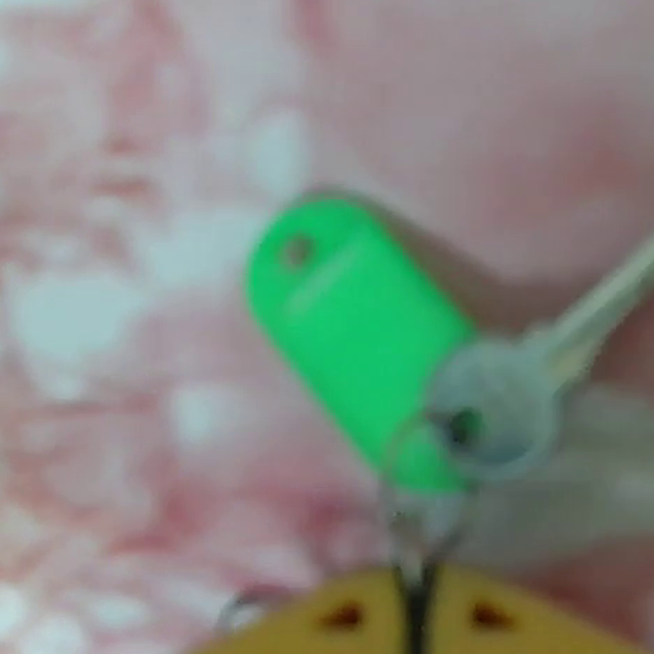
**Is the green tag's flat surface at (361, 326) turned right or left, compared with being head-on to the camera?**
Left.

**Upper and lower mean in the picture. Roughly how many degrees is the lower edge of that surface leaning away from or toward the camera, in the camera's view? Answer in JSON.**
{"direction": "toward", "degrees": 5}

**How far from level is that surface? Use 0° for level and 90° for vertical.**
13 degrees.

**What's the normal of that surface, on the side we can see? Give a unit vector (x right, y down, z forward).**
(-0.50, -0.08, -0.86)

